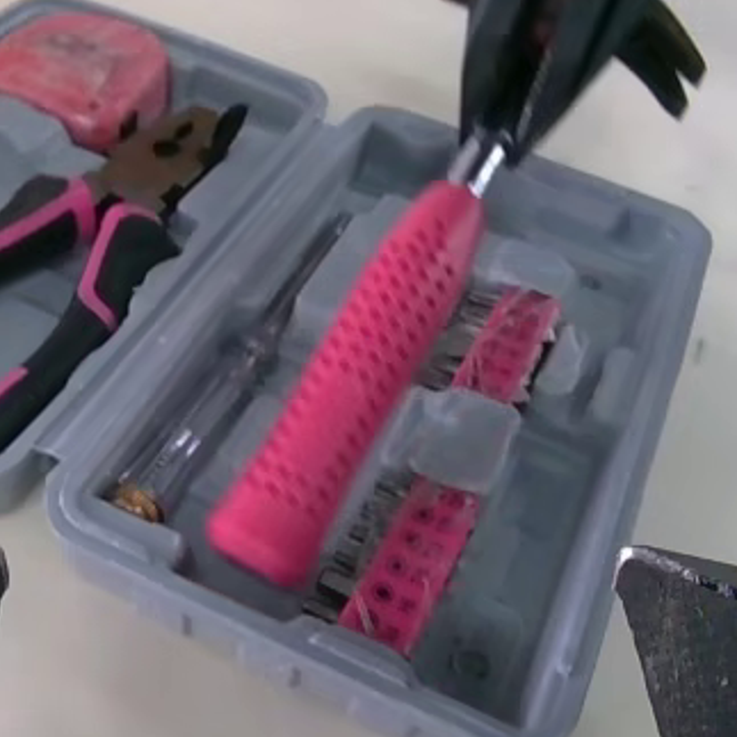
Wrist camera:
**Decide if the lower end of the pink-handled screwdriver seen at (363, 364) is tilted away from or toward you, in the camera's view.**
Toward

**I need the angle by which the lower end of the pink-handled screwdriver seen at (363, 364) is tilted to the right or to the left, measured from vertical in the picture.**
30 degrees left

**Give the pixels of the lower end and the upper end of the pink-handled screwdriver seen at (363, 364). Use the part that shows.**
(247, 568) and (490, 139)

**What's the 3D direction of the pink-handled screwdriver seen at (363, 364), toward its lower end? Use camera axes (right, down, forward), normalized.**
[-0.42, 0.76, -0.50]

